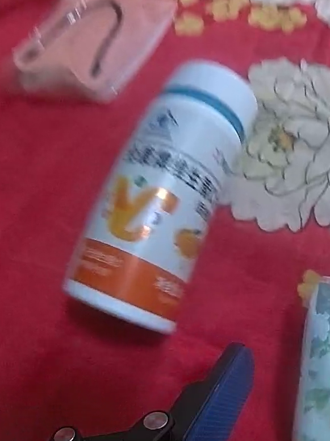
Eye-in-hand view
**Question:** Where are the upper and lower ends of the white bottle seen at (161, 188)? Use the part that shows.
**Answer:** (227, 67) and (116, 317)

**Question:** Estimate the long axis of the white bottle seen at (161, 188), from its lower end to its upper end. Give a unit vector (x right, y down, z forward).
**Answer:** [0.37, -0.89, 0.26]

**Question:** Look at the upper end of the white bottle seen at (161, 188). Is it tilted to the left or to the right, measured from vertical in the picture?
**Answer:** Right.

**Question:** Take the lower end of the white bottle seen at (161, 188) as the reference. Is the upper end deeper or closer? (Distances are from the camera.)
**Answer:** Deeper.

